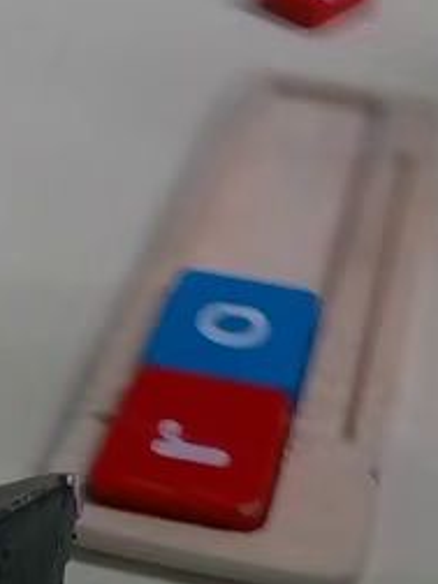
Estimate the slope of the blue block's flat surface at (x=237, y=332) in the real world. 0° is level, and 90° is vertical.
2 deg
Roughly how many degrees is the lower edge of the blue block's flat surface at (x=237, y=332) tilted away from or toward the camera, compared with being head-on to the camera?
Toward by 48 deg
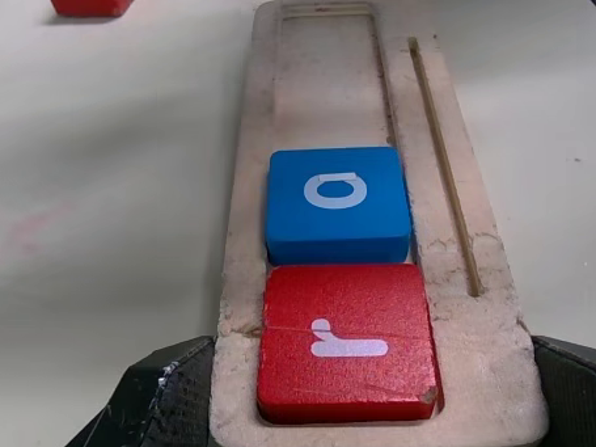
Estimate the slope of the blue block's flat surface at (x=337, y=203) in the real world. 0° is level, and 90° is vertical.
2 deg
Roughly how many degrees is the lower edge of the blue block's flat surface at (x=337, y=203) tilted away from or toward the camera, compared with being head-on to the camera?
Toward by 47 deg
